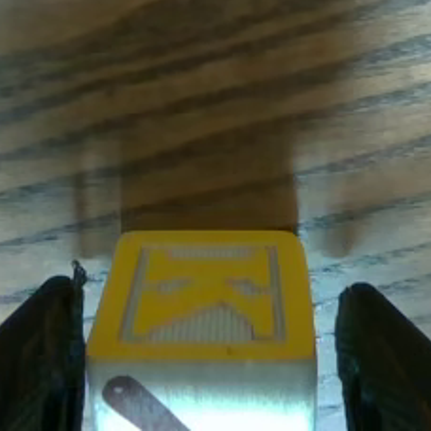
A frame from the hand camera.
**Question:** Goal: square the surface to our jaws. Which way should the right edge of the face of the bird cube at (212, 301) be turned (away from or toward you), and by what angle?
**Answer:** 0°.

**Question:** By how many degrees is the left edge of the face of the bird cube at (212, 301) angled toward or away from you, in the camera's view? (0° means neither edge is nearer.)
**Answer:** 1° away.

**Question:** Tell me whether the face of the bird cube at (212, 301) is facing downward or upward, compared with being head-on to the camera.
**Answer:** Up.

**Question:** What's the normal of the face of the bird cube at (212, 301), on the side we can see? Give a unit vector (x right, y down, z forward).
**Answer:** [-0.01, -0.80, -0.60]

